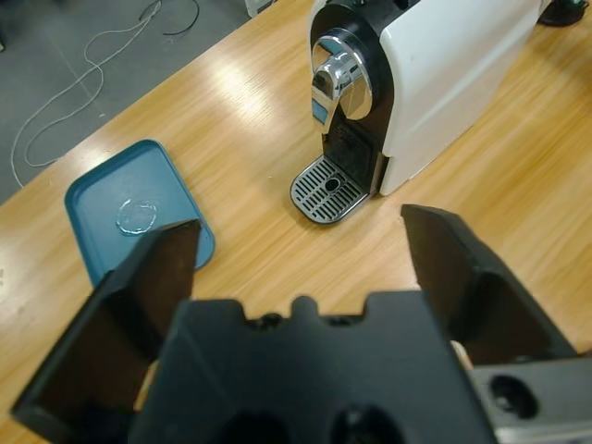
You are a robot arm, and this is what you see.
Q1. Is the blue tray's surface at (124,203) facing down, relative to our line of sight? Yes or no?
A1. no

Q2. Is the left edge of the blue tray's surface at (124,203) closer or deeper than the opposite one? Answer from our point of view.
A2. deeper

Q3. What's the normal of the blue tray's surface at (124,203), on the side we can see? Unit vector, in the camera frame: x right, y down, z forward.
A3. (-0.14, -0.36, -0.92)

